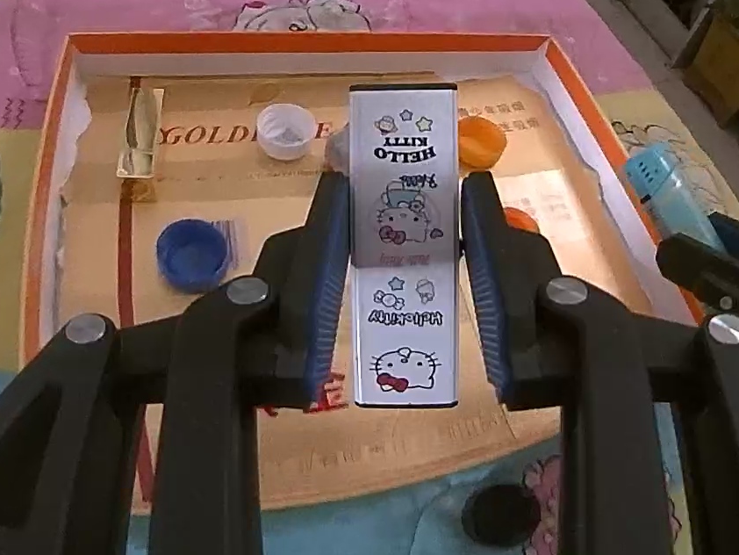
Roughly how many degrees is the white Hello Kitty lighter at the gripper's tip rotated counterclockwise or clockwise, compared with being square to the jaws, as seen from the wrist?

2 degrees counterclockwise.

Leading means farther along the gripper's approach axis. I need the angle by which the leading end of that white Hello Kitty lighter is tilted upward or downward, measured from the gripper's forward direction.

61 degrees upward.

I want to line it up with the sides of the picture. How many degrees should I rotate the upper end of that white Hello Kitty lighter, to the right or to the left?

Turn it 2 degrees to the right.

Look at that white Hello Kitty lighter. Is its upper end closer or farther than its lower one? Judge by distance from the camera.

Closer.

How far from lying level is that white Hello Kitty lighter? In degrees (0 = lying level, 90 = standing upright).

35 degrees.

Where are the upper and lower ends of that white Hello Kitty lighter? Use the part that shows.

(400, 84) and (409, 409)

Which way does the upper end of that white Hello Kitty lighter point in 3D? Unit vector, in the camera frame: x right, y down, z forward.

(-0.02, -0.98, -0.19)

